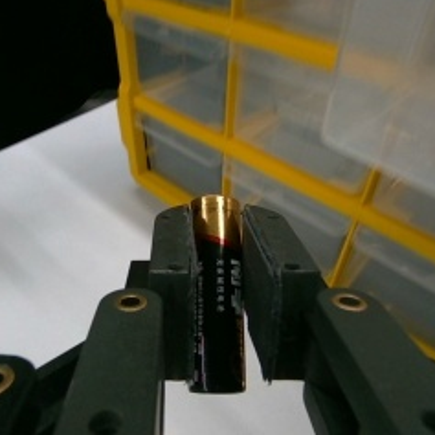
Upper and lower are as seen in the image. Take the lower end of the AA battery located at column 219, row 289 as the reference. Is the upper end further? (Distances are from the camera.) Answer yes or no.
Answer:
Yes.
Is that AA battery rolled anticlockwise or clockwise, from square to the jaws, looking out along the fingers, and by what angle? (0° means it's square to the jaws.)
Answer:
0 deg.
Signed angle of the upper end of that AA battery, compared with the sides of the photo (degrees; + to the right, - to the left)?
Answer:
-2
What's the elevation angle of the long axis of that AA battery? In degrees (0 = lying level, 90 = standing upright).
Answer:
23 deg.
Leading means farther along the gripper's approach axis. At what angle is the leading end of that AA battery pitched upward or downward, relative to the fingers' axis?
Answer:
Up by 47 deg.
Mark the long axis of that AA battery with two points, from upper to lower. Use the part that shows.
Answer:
column 215, row 195 and column 223, row 392
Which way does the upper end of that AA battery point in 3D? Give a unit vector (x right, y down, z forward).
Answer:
[-0.04, -0.91, 0.41]
